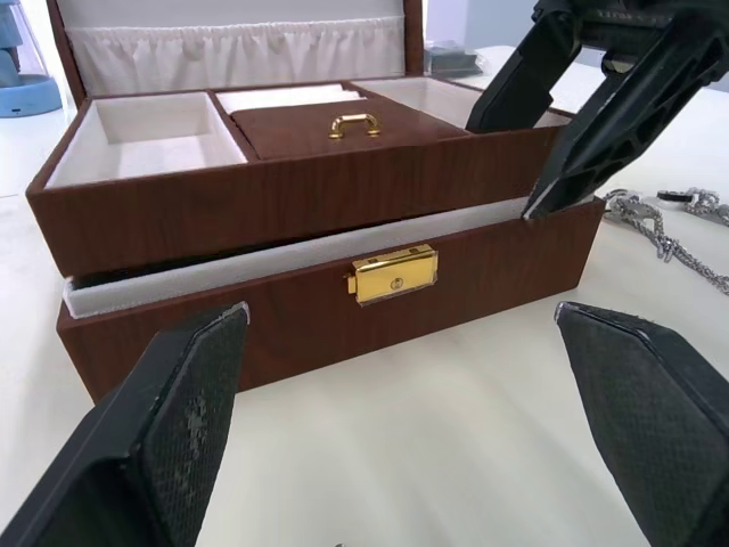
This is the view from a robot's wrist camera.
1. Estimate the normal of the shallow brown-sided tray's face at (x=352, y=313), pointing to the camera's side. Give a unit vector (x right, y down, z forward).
[0.38, 0.52, -0.76]
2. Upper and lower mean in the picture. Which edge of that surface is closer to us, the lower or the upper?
upper
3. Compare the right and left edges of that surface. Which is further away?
right
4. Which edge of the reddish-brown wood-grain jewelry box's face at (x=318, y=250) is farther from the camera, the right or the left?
right
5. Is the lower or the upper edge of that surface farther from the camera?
lower
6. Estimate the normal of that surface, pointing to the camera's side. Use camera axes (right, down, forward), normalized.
[0.38, 0.42, -0.83]
